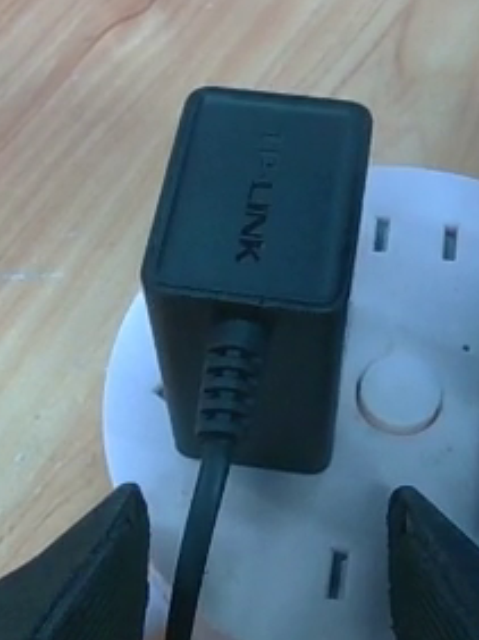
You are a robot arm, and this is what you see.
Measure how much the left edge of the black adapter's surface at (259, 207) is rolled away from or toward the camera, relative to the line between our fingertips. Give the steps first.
Normal (right, down, forward): x=-0.02, y=-0.49, z=-0.87
Line between the fingertips: x=1.00, y=0.02, z=-0.04
Result: 1 degree toward.
